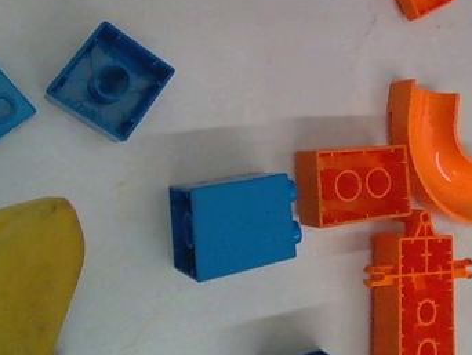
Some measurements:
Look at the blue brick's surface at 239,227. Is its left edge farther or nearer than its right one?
nearer
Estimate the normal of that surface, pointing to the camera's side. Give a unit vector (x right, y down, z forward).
(0.35, 0.04, -0.94)
